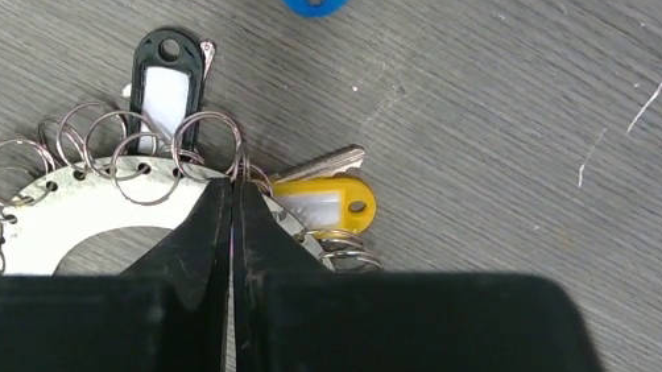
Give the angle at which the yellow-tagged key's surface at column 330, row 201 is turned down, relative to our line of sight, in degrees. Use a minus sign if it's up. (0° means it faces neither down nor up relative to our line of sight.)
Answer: 29
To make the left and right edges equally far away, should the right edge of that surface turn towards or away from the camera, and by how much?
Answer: turn it towards the camera by 6 deg
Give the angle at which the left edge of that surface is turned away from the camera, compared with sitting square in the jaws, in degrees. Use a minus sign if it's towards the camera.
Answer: 4
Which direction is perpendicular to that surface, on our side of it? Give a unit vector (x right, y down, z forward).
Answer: [0.09, 0.45, -0.89]
